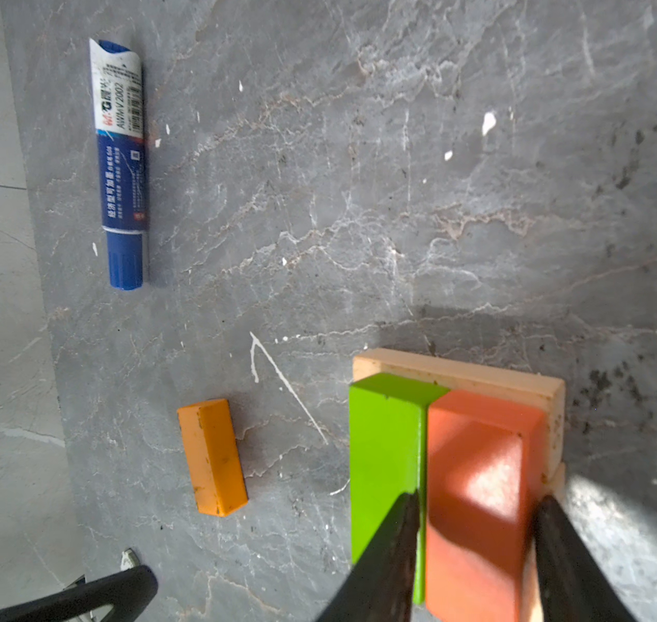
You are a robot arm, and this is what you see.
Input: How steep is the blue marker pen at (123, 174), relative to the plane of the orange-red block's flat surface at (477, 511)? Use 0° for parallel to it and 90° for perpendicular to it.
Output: 1 deg.
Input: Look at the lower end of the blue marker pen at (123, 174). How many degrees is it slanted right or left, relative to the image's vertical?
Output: Right by 4 deg.
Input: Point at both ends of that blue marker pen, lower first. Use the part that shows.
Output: (130, 289) and (114, 43)
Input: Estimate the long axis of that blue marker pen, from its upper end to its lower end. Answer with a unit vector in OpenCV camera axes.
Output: (-0.07, 0.95, 0.30)
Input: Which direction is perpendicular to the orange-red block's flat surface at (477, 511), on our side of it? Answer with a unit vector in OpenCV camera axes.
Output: (-0.78, 0.11, -0.61)
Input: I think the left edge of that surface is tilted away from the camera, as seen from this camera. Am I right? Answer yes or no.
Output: Yes.
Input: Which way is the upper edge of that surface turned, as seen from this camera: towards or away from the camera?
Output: Towards the camera.
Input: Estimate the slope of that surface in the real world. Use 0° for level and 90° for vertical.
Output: 1 deg.
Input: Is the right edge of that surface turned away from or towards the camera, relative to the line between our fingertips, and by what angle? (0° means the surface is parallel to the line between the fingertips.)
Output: Towards the camera by 29 deg.
